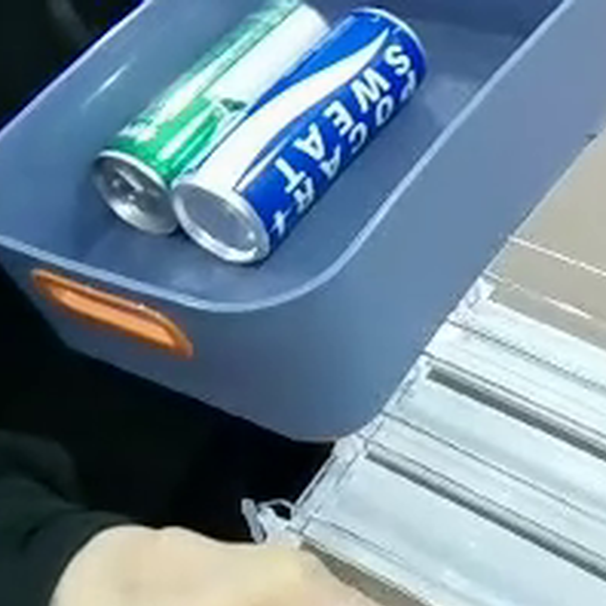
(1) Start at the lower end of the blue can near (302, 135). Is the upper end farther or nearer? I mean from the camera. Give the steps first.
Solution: Ends: upper (411, 31); lower (198, 244)
Axis, lower to upper (right, down, forward): (0.57, -0.69, 0.45)
Result: farther
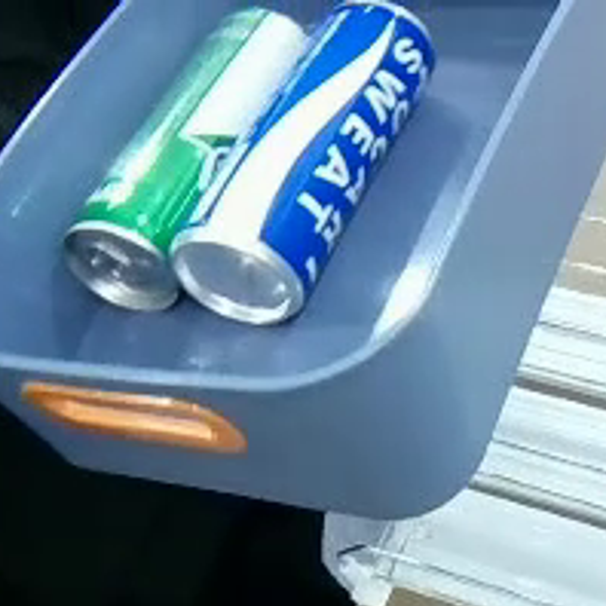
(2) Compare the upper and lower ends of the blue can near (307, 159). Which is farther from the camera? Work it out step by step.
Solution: Ends: lower (216, 312); upper (407, 11)
Axis, upper to lower (right, down, forward): (-0.41, 0.79, -0.46)
Result: upper
